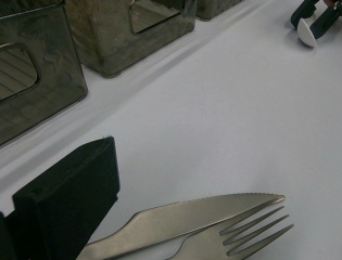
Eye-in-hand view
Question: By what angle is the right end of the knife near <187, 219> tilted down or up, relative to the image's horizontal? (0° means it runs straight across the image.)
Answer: 17° up

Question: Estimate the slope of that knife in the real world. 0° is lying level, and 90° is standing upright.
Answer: 1°

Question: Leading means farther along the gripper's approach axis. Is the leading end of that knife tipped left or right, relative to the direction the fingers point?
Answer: right

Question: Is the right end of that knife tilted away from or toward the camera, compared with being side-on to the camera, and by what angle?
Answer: 9° away from the camera

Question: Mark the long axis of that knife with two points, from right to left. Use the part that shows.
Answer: <281, 189> and <77, 253>

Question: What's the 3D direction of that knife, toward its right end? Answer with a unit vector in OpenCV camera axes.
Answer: x=0.97, y=-0.18, z=0.15

